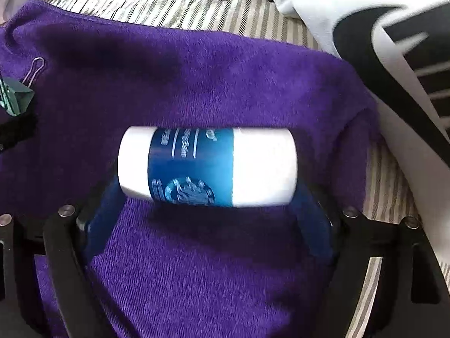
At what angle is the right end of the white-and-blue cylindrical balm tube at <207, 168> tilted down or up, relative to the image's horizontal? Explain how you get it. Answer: Ends: right <297, 171>; left <118, 157>
Result: 5° down
